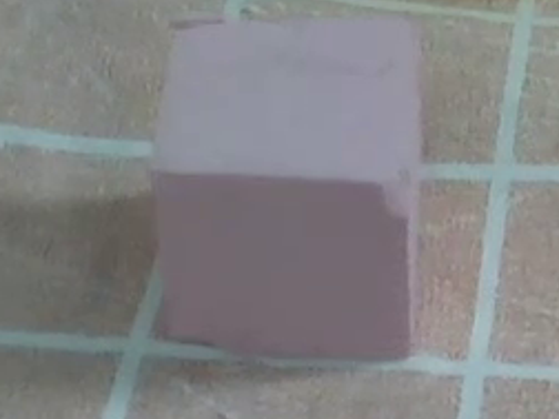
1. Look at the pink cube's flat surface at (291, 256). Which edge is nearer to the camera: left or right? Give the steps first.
Normal (right, down, forward): (-0.15, 0.69, -0.70)
Result: the right edge
